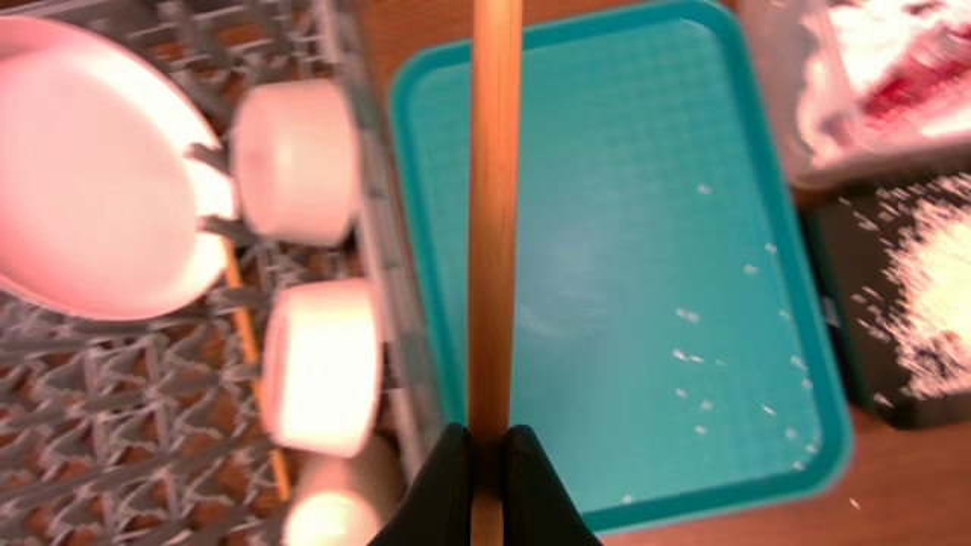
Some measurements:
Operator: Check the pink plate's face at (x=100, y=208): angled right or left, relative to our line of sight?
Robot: Right.
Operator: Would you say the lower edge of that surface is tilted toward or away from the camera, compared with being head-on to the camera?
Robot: Toward the camera.
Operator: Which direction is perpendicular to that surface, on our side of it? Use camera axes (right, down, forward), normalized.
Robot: [0.87, -0.27, -0.42]
